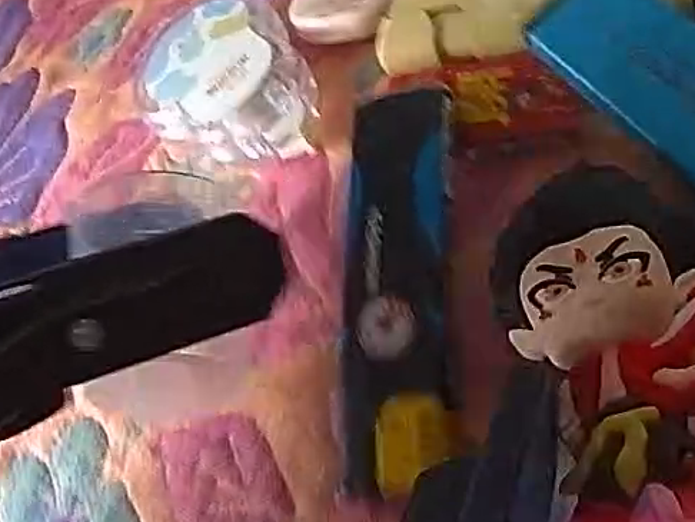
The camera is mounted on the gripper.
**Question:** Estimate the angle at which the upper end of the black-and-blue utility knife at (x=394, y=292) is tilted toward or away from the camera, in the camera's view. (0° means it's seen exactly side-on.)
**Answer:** Away from the camera by 22°.

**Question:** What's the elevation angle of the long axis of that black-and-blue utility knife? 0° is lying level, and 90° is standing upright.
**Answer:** 8°.

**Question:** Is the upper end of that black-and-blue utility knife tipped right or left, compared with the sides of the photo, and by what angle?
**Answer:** Left by 1°.

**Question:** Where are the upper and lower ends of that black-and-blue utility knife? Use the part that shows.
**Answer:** (x=396, y=85) and (x=401, y=500)

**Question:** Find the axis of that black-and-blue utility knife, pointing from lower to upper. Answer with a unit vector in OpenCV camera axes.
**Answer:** x=0.02, y=-0.92, z=0.39

